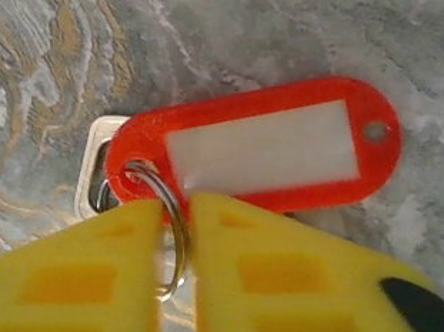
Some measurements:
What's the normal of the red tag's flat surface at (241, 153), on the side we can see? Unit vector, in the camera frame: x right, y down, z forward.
[-0.12, 0.36, -0.92]
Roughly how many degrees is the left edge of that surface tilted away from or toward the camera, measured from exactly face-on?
5° away from the camera.
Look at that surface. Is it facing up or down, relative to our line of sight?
Down.
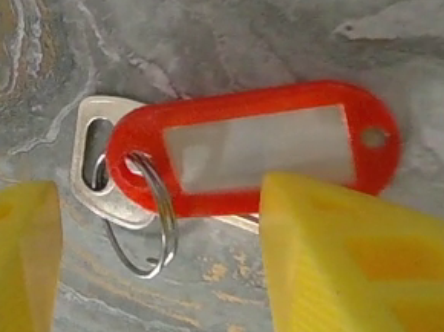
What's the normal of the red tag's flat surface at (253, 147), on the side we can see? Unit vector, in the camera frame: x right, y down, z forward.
[-0.24, 0.39, -0.89]
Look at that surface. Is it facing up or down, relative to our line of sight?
Down.
